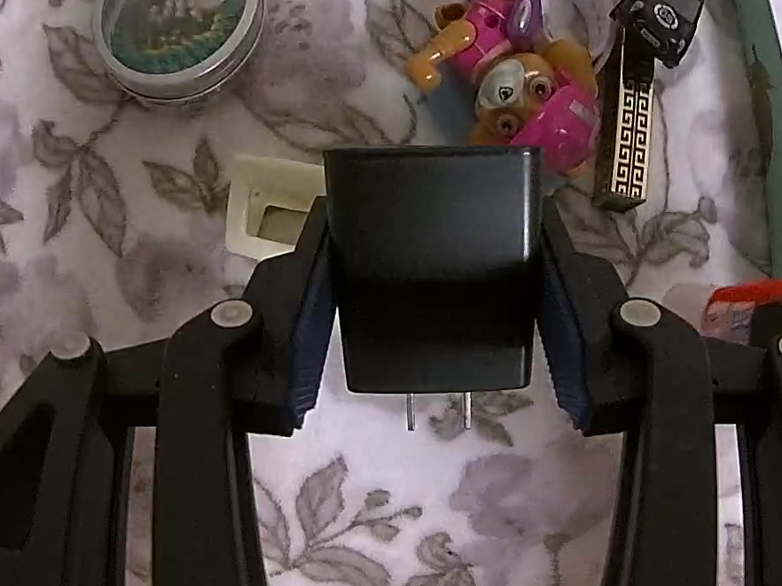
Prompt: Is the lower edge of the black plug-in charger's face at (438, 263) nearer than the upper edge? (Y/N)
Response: N

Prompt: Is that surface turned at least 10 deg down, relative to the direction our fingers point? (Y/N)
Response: N

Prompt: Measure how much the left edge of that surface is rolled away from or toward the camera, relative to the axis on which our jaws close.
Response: away by 2 deg

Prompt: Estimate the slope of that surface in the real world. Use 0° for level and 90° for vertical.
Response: 22 deg

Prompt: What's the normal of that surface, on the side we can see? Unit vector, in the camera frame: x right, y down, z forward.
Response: (-0.09, 0.33, -0.94)

